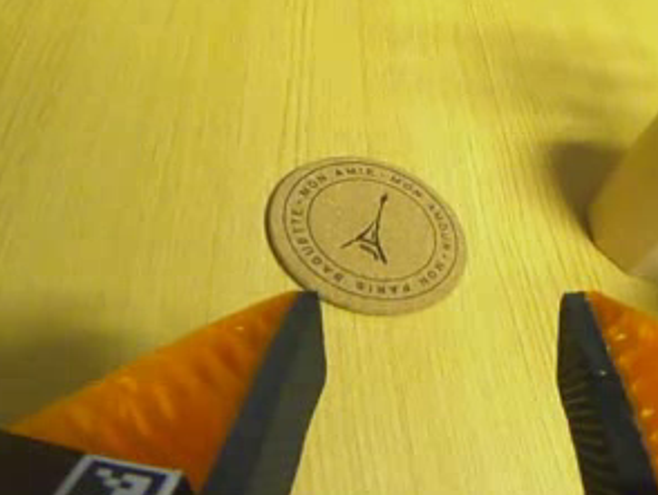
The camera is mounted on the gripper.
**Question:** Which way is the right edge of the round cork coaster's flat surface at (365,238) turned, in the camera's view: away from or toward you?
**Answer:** Away

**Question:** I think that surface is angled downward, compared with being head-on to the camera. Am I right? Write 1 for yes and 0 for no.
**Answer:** 0

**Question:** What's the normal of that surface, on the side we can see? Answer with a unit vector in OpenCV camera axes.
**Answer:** [0.26, -0.48, -0.84]

